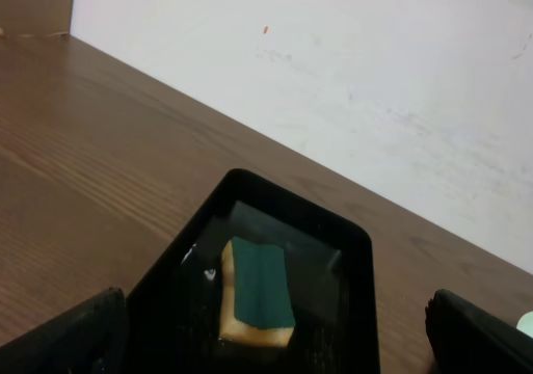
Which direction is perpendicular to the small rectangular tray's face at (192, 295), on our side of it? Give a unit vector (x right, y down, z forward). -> x=0.38, y=-0.77, z=-0.50
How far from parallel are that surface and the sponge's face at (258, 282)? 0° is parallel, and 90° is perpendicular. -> 4 deg
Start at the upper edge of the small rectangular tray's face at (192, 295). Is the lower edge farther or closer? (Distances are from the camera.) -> Closer
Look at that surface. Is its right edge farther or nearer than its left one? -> Farther
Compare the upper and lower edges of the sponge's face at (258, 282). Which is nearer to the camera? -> Lower
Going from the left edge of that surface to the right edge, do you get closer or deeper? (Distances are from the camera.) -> Deeper
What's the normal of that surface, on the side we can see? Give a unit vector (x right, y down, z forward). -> x=0.36, y=-0.75, z=-0.56
